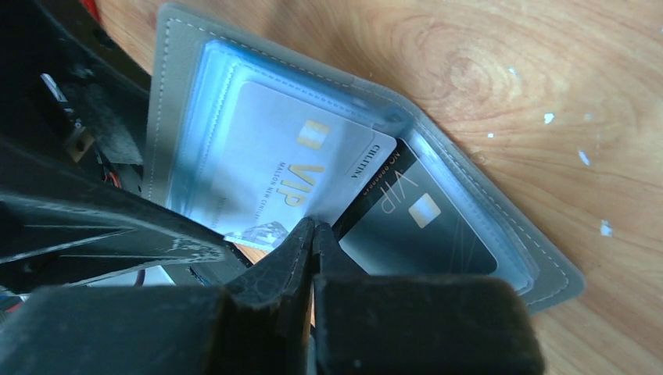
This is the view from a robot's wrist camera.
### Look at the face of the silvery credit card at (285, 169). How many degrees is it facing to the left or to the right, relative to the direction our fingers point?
2° left.

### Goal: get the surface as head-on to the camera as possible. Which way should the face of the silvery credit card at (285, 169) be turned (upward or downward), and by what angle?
Turn it 43° up.

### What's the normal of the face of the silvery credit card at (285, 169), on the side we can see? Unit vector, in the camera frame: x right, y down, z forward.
x=-0.03, y=0.71, z=-0.70

